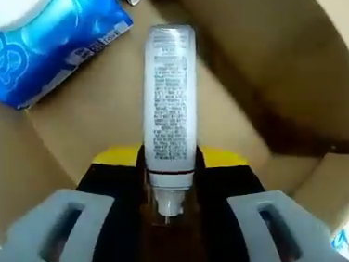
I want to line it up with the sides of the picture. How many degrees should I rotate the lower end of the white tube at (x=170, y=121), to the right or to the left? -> turn it 1° right
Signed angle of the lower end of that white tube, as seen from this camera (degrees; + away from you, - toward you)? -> 14
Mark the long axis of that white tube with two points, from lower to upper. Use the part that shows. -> (x=168, y=216) and (x=171, y=25)
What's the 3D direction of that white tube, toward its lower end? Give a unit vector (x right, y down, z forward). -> x=-0.02, y=0.97, z=0.23
